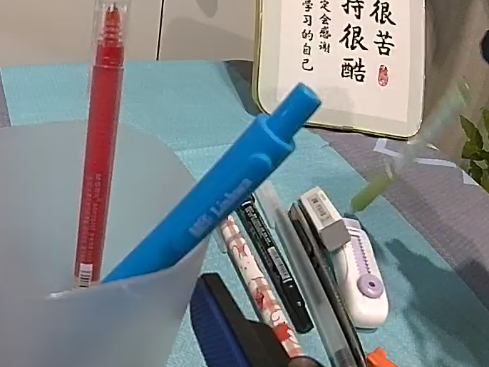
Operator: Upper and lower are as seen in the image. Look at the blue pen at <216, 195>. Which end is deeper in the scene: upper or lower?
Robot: lower
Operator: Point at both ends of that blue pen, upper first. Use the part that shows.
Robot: <312, 91> and <114, 294>
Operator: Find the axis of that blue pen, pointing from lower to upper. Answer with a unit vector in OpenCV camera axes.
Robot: (0.65, -0.65, -0.39)
